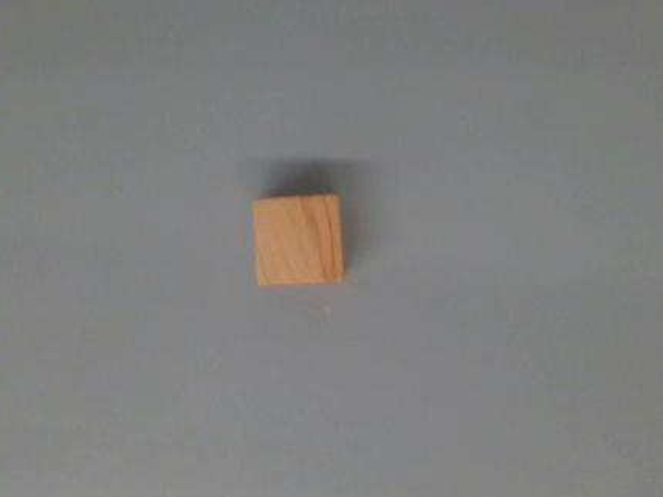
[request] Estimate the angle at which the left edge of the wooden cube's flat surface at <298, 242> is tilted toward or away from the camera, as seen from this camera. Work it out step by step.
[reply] Normal (right, down, forward): [0.00, 0.00, -1.00]
Result: away by 2 deg
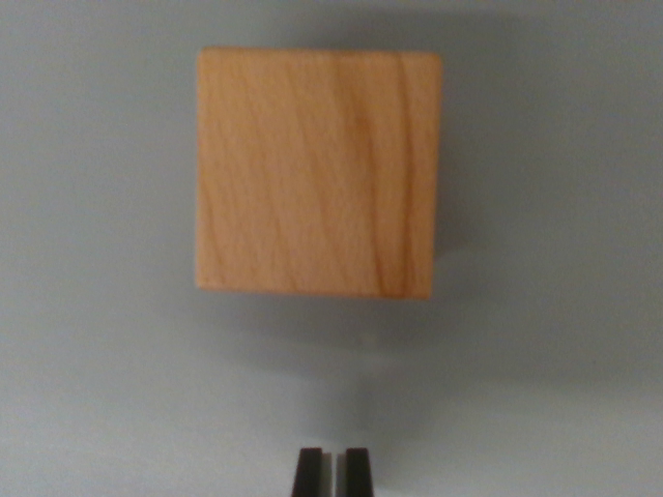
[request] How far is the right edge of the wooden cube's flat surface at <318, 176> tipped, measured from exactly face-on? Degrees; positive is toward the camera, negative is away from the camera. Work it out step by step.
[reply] Normal (right, down, forward): [-0.03, 0.06, -1.00]
Result: 3
